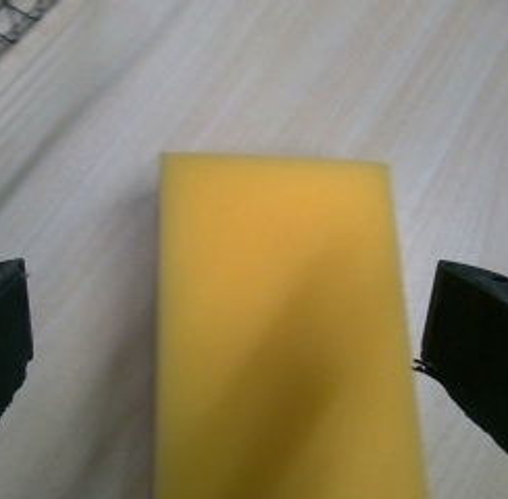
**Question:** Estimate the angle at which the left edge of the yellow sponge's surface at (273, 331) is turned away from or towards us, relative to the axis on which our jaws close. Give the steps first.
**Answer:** Normal (right, down, forward): (0.22, -0.26, -0.94)
Line between the fingertips: (0.99, 0.00, 0.15)
Result: 5 degrees towards

